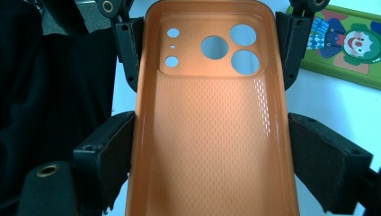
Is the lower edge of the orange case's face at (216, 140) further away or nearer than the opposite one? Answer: nearer
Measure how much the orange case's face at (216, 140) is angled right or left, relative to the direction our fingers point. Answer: left by 2°
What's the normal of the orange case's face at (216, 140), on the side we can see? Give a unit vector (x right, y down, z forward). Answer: (-0.02, -0.33, -0.94)
